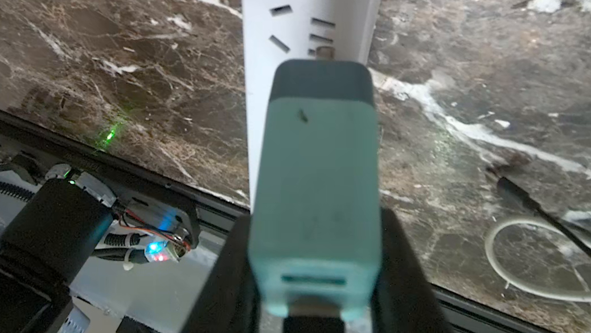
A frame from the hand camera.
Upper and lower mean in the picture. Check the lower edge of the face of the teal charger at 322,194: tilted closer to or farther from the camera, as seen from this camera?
closer

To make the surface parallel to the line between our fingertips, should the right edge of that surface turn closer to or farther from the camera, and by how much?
0 deg

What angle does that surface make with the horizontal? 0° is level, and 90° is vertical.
80 deg

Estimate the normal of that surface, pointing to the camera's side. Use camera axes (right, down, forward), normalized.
(-0.03, -0.36, -0.93)

